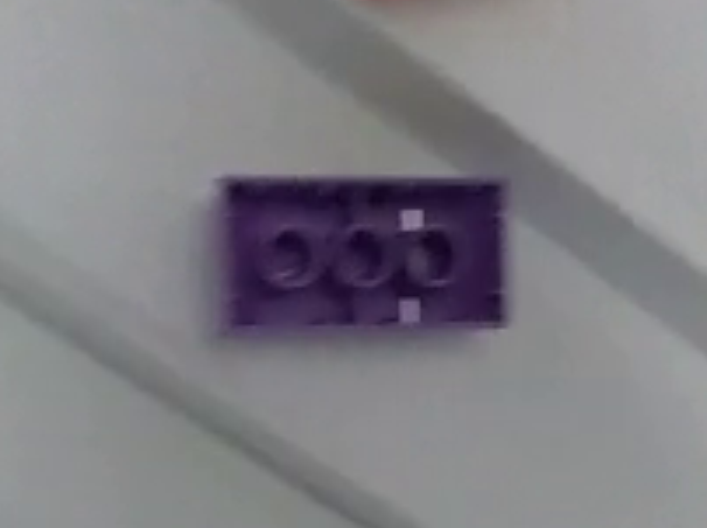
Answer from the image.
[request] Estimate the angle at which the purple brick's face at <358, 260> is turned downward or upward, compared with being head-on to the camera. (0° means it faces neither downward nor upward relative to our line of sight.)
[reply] 4° upward
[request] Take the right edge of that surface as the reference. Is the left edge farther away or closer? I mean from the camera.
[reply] closer
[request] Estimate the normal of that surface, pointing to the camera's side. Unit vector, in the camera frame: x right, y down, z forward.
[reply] (0.34, -0.06, -0.94)
